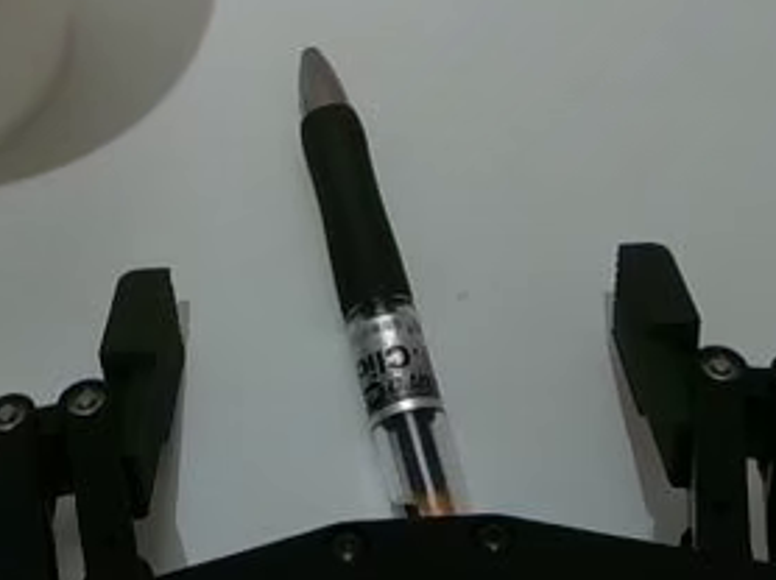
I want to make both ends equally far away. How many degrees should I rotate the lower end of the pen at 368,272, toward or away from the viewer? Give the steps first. Ends: lower 435,518; upper 307,49
Axis, upper to lower (right, down, forward): x=0.26, y=0.91, z=-0.33
Result: Turn it away from the viewer by 22 degrees.
